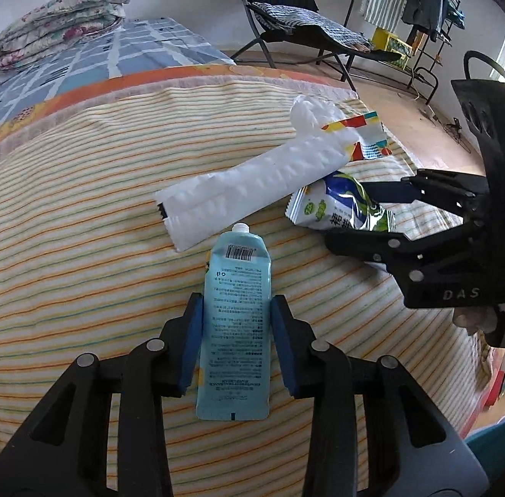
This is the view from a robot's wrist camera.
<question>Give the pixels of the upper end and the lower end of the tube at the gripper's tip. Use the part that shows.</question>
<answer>column 241, row 223 and column 231, row 421</answer>
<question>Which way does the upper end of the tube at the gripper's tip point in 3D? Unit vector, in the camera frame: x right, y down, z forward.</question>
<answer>[0.02, -0.91, 0.41]</answer>
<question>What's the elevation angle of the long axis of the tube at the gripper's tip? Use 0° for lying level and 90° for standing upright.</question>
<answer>3°.</answer>
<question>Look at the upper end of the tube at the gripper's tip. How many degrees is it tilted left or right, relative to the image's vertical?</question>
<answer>3° right.</answer>
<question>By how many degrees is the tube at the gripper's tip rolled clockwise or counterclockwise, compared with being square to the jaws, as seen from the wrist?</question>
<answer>4° clockwise.</answer>
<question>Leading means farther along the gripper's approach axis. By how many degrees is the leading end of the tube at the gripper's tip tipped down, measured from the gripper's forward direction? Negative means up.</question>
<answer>-49</answer>
